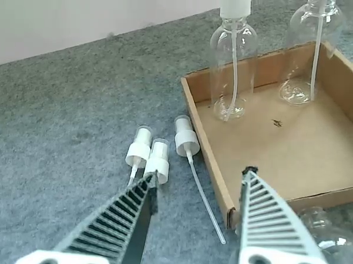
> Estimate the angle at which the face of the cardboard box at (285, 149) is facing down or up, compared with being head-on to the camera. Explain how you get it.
Normal (right, down, forward): x=-0.14, y=-0.62, z=-0.78
Result: Up by 35°.
